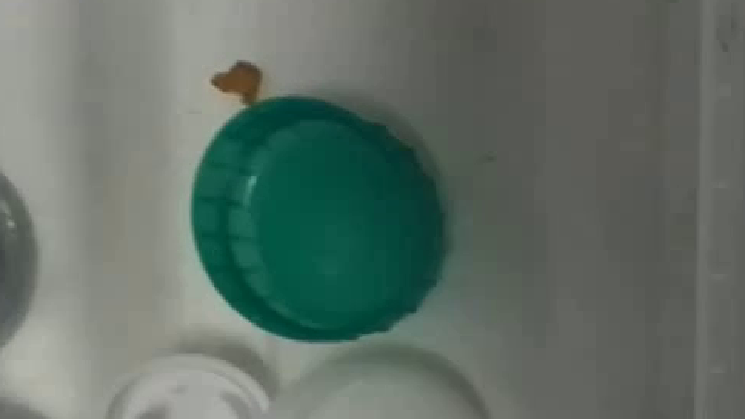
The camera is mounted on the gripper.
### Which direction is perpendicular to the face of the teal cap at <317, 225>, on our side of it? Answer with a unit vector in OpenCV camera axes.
x=-0.48, y=-0.05, z=-0.88

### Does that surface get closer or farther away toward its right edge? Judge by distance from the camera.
closer

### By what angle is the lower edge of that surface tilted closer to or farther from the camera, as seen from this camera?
2 degrees closer to the camera

